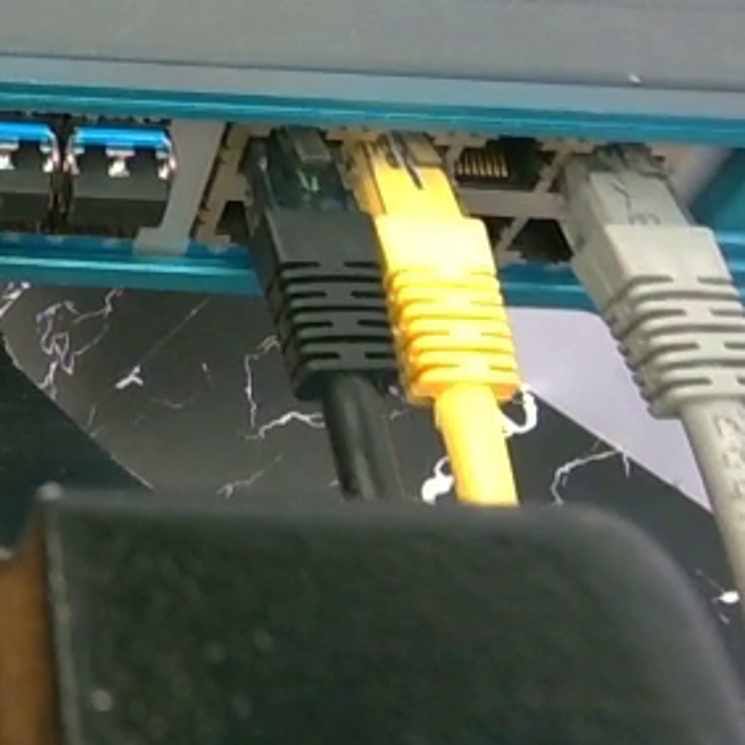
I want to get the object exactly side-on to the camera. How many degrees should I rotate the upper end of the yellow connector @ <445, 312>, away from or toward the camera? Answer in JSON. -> {"turn": "toward", "degrees": 23}
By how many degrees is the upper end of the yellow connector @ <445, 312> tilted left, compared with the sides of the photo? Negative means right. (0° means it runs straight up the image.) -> 14
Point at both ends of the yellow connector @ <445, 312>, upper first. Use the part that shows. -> <400, 132> and <492, 505>
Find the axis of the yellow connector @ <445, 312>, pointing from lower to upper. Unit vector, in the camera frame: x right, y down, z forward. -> (-0.14, -0.93, 0.35)
